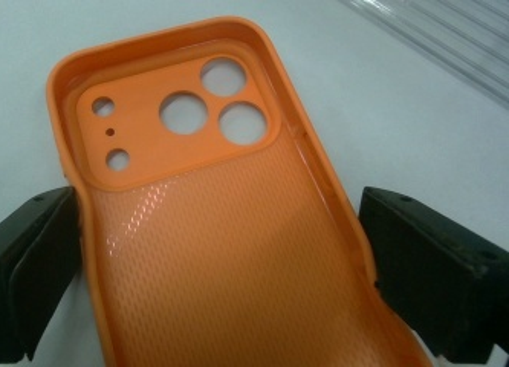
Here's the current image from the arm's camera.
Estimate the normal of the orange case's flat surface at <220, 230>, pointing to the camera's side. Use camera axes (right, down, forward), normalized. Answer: x=0.18, y=-0.33, z=-0.92
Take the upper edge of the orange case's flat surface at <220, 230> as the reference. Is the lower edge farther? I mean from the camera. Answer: Nope.
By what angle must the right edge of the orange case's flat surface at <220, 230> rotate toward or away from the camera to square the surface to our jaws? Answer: Turn it 1° away from the camera.
